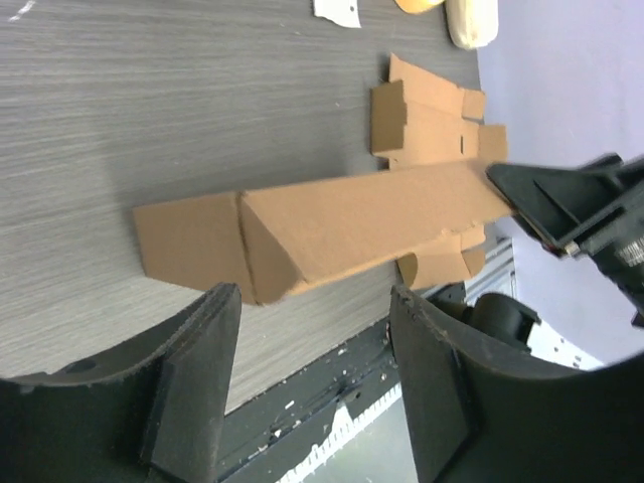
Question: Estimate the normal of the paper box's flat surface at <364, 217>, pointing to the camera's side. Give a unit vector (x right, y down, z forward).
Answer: (0.39, -0.63, -0.67)

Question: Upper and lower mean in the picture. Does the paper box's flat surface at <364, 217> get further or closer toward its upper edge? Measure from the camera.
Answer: Further

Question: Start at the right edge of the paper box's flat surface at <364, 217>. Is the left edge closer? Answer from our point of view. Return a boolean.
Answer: True

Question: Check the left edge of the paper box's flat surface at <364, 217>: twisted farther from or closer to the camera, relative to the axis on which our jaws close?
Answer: Closer to the camera

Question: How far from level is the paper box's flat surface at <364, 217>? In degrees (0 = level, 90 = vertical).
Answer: 41 degrees

